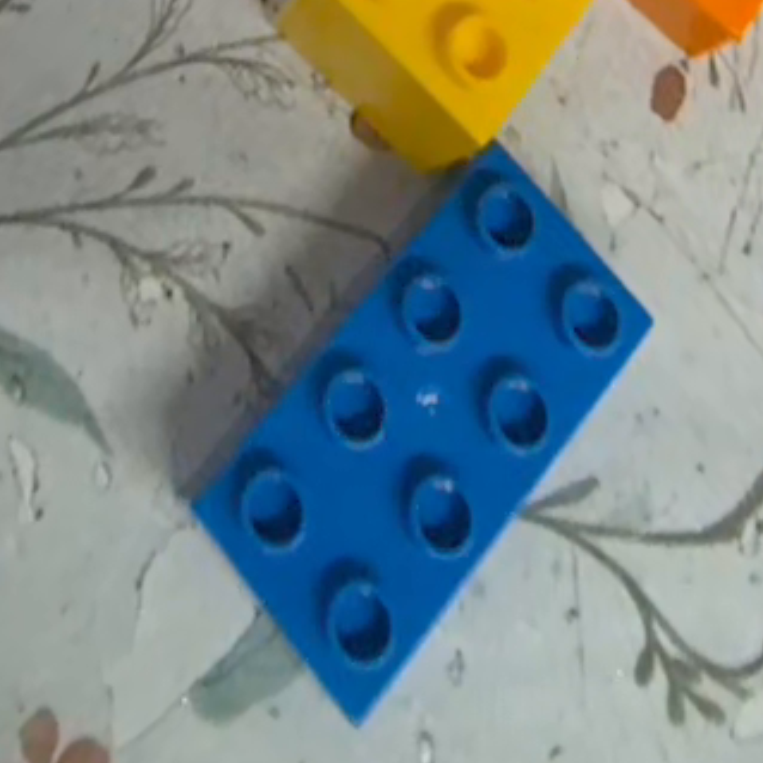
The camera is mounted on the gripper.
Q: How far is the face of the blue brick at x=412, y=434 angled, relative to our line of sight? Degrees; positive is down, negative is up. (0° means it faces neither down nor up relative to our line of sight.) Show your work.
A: Normal (right, down, forward): x=0.15, y=-0.02, z=-0.99
Result: 0
